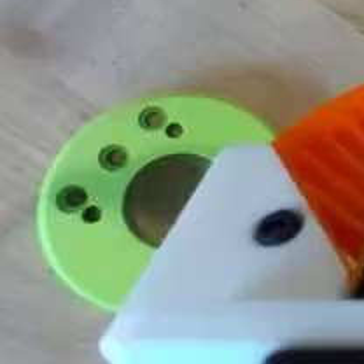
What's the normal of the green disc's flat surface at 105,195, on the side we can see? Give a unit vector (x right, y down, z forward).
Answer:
x=-0.01, y=-0.06, z=-1.00
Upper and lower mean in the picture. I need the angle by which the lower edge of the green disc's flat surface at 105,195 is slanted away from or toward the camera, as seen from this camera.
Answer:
toward by 3°
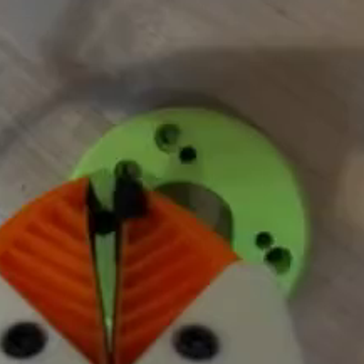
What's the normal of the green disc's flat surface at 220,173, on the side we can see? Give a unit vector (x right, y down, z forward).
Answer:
x=-0.01, y=0.08, z=-1.00
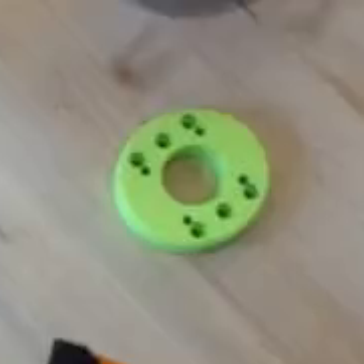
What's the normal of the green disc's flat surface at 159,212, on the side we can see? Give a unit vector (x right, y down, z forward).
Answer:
x=0.23, y=-0.37, z=-0.90
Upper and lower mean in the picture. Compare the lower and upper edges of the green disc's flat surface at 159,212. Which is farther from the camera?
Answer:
upper
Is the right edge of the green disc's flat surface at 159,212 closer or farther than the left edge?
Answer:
farther
